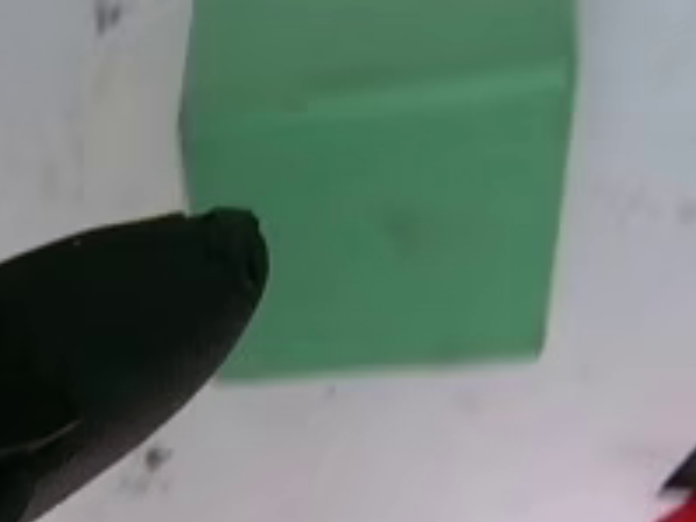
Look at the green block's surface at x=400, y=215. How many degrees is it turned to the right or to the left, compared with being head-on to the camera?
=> To the right by 3 deg.
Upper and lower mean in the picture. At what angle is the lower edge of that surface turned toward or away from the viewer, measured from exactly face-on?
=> Away from the viewer by 40 deg.
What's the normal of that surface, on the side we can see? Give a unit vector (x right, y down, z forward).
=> [0.02, 0.66, -0.75]
